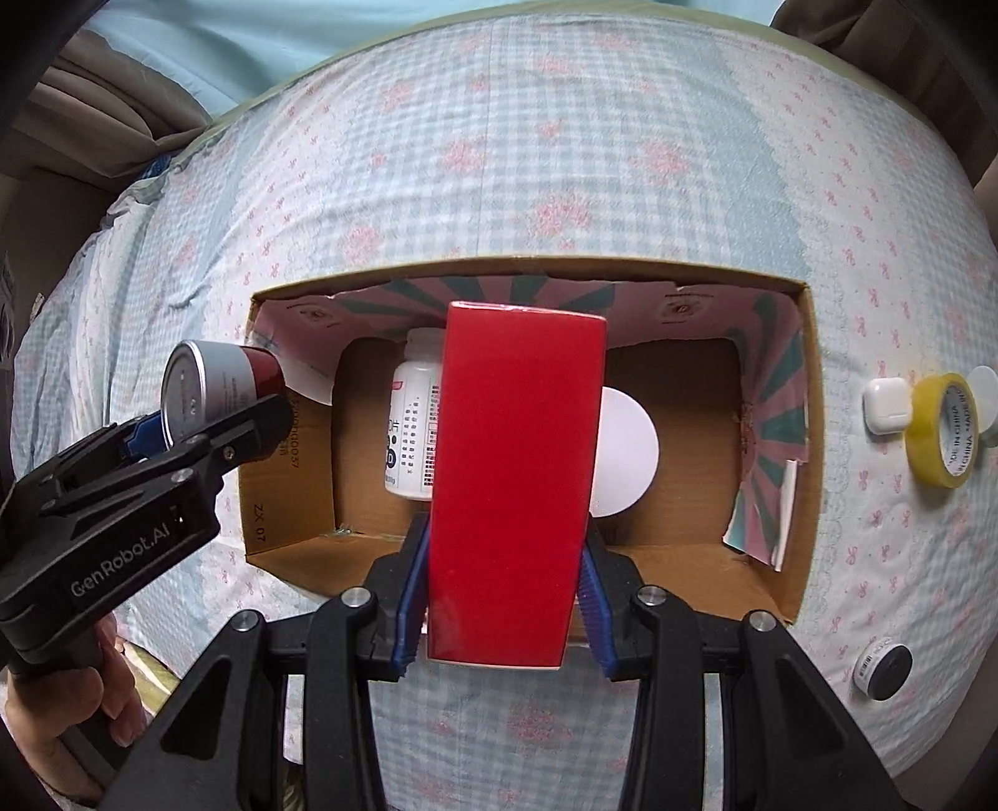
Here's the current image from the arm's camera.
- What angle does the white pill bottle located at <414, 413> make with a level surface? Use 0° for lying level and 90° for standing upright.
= 4°.
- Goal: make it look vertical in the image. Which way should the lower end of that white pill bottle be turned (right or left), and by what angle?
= Turn it right by 6°.
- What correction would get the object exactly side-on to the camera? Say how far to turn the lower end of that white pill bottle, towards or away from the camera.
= Turn it away from the camera by 6°.
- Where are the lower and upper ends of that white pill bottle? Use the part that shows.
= <407, 499> and <424, 326>
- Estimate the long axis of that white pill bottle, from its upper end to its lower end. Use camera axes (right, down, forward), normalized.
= x=-0.08, y=0.99, z=-0.13
